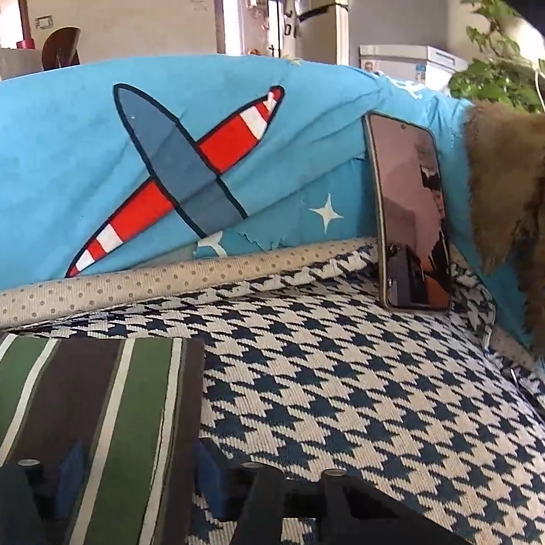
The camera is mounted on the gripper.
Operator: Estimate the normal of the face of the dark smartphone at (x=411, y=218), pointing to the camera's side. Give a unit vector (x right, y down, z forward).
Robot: (0.26, -0.07, -0.96)
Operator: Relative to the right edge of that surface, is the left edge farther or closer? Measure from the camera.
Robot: Closer.
